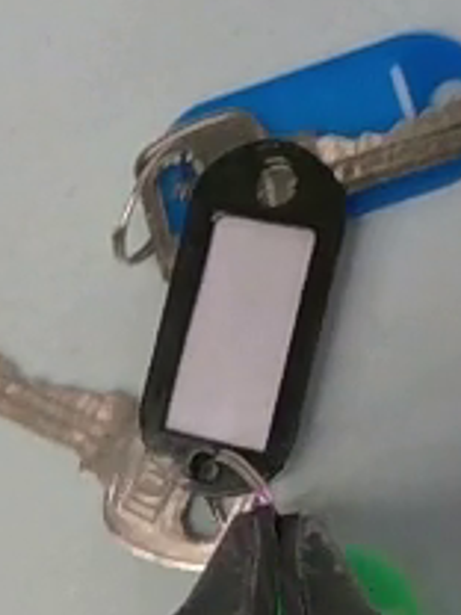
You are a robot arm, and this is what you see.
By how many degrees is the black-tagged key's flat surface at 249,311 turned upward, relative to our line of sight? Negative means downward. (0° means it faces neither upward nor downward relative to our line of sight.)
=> 5
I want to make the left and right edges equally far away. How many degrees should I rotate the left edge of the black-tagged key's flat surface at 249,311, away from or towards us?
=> Turn it towards us by 10 deg.
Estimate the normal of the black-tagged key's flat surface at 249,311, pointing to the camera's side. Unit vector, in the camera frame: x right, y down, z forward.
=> [-0.19, -0.10, -0.98]
